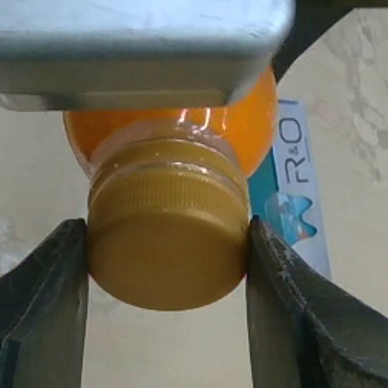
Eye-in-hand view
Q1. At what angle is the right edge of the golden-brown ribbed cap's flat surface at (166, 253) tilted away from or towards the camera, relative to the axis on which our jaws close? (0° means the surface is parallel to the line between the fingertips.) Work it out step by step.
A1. Normal (right, down, forward): [-0.03, 0.55, -0.84]
Line between the fingertips: [1.00, 0.00, 0.03]
Result: 3° towards the camera.

